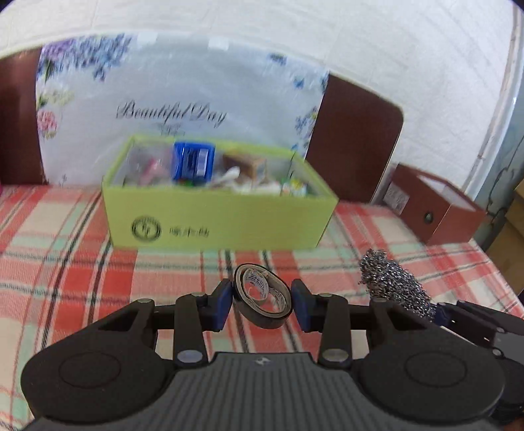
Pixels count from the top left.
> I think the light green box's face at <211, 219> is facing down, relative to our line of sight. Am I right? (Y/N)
Y
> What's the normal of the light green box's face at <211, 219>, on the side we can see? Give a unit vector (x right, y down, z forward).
(0.23, 0.63, -0.74)
